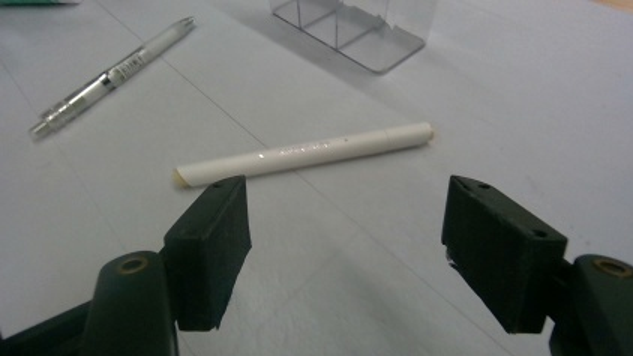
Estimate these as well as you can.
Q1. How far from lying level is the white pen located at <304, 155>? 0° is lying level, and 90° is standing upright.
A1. 0°

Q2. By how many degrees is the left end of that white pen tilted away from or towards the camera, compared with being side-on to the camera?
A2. Towards by 4°

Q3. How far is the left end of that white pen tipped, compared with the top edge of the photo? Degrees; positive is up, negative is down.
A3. -10

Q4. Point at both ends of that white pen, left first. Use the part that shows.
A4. <172, 179> and <434, 132>

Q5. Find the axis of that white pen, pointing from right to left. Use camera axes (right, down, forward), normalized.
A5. x=-0.98, y=0.18, z=-0.08

